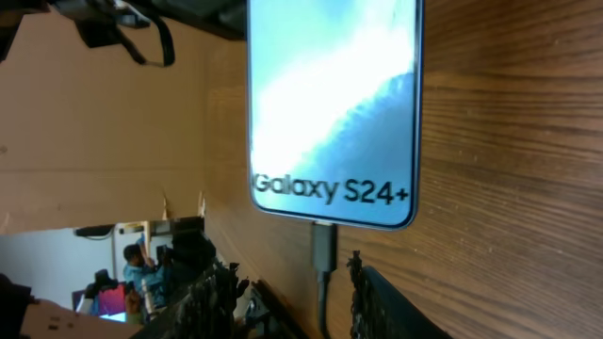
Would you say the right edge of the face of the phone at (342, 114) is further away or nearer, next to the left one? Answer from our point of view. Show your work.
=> Normal (right, down, forward): x=-0.46, y=0.06, z=-0.89
Result: nearer
